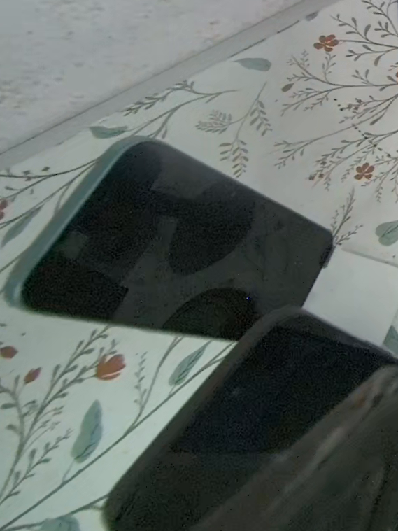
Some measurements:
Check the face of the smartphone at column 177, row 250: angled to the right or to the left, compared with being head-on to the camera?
Right.
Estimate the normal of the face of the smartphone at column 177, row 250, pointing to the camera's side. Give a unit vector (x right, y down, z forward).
(0.63, 0.29, -0.72)
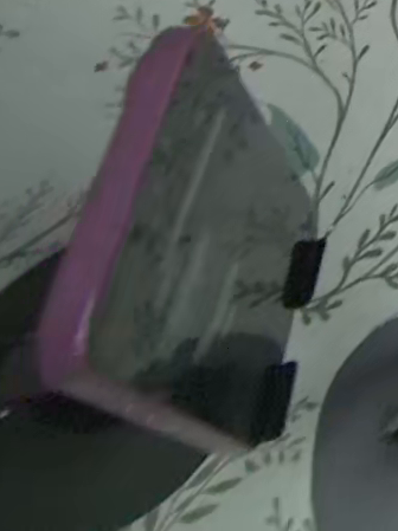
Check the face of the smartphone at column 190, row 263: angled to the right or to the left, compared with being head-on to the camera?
Right.
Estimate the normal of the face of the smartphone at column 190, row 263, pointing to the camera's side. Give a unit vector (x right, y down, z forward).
(0.96, 0.04, -0.29)
